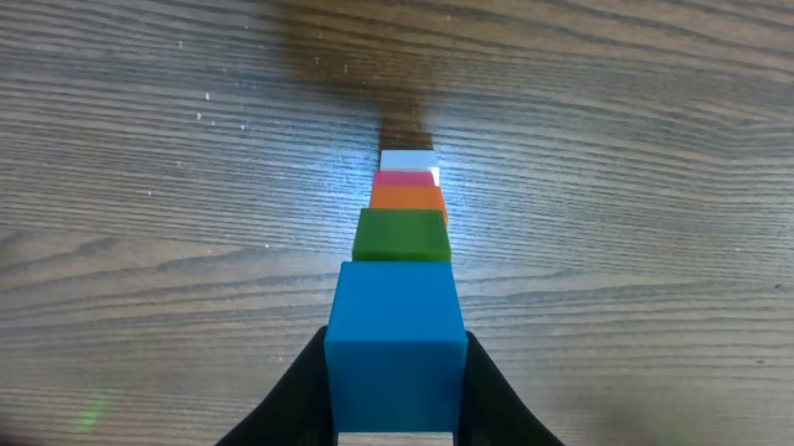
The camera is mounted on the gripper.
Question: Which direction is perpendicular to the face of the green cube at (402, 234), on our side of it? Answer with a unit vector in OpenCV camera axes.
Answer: x=0.00, y=-0.86, z=-0.51

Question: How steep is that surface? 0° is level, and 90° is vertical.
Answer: 85 degrees

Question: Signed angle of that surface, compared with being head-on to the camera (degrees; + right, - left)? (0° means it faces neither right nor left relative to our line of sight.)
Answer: 1

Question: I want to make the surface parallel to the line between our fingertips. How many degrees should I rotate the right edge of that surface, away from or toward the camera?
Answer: turn it 1 degree away from the camera

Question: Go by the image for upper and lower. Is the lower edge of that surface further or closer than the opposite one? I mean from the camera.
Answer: closer

